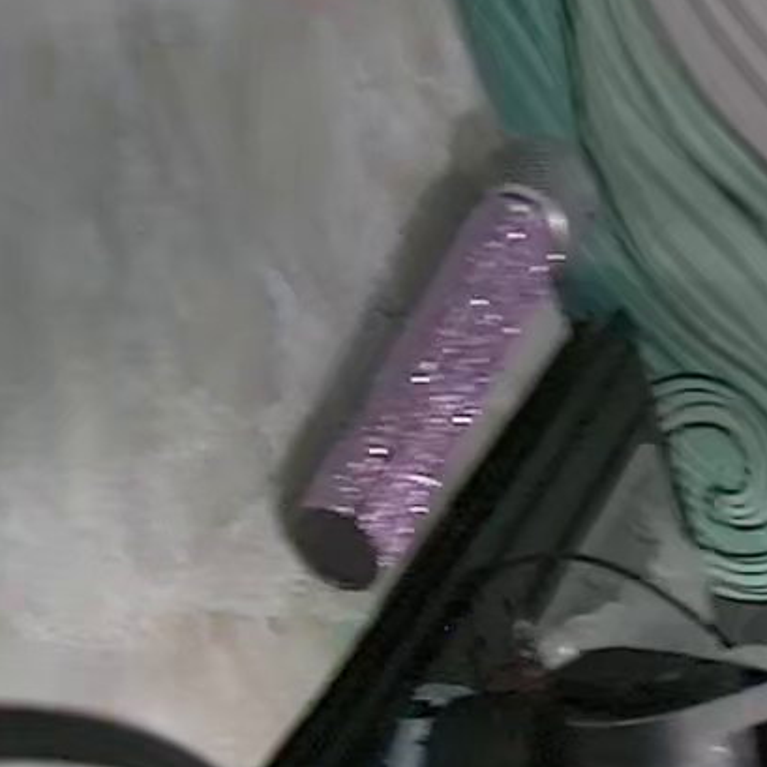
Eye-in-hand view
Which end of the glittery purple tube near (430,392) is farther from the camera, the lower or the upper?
the upper end

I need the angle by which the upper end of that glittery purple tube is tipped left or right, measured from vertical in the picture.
right by 29 degrees

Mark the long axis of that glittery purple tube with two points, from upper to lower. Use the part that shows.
(540,193) and (327,579)

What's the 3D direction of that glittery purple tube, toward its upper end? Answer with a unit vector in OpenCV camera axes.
(0.40, -0.61, 0.68)

